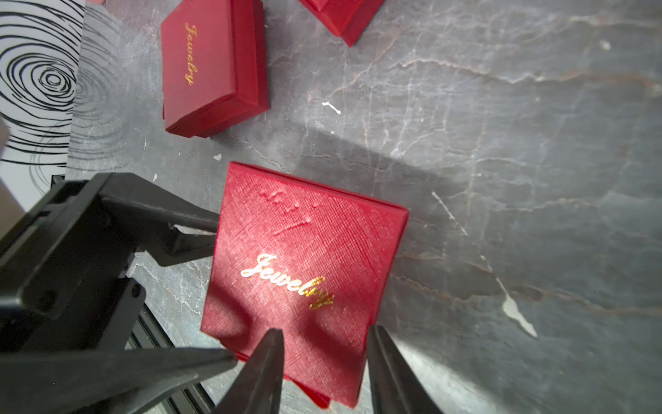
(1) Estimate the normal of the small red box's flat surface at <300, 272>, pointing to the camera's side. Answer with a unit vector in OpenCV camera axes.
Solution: x=-0.25, y=0.04, z=-0.97
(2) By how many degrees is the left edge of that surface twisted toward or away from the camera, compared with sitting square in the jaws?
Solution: away from the camera by 16 degrees
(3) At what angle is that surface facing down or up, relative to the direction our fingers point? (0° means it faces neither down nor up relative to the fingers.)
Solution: up by 24 degrees
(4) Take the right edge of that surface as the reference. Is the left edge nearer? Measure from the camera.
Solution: nope
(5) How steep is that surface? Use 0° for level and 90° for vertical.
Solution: 15 degrees
